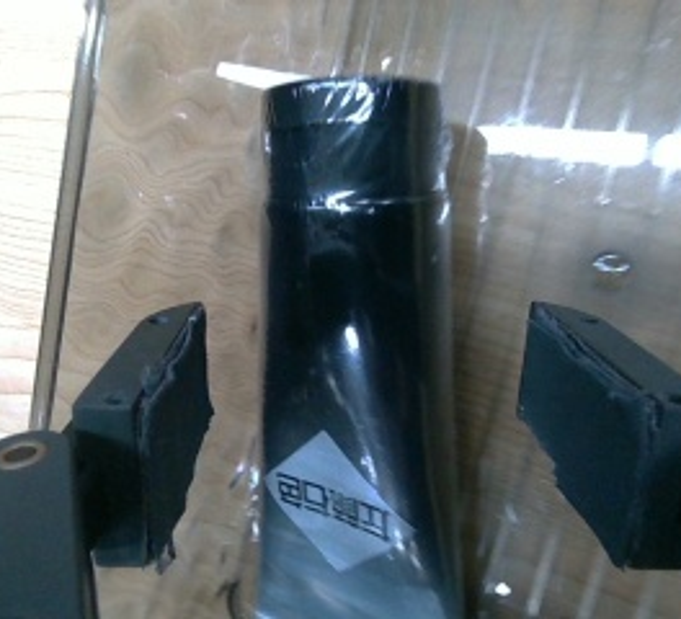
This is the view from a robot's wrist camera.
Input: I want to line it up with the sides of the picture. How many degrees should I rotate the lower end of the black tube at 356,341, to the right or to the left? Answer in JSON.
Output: {"turn": "left", "degrees": 2}
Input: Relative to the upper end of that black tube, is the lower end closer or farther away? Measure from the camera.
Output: Farther away.
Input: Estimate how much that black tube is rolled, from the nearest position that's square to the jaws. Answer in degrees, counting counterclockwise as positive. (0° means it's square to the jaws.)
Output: 3
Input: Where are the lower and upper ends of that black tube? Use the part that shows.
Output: 364,618 and 349,79
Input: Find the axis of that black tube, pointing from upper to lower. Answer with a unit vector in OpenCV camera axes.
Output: [0.03, 0.98, 0.21]
